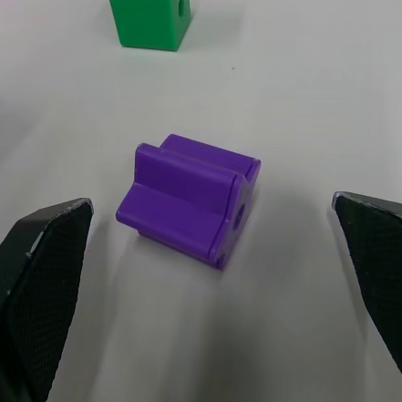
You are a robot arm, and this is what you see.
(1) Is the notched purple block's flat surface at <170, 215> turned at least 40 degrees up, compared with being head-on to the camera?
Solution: no
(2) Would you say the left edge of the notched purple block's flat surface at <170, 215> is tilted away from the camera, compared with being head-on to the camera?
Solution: yes
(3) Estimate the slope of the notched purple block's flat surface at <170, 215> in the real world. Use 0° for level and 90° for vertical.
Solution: 6 degrees
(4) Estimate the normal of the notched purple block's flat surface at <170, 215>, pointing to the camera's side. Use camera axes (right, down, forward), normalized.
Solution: x=-0.12, y=-0.50, z=-0.86
